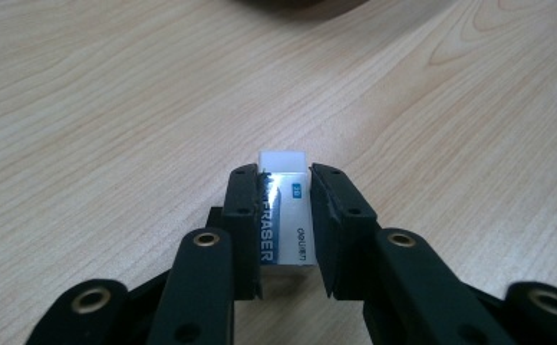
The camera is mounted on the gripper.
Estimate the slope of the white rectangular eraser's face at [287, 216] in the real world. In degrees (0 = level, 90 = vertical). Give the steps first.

Normal (right, down, forward): (0.12, -0.50, -0.86)
Up: (0.07, -0.52, -0.85)
Result: 4 degrees

